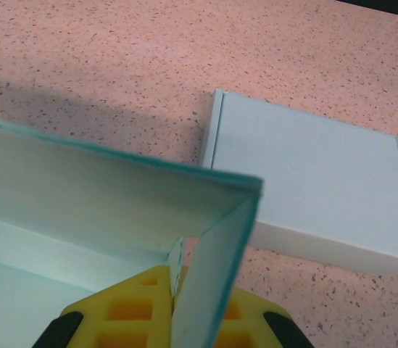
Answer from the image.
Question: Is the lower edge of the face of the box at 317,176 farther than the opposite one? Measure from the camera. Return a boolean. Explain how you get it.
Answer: Normal (right, down, forward): (0.21, -0.46, -0.86)
Result: False

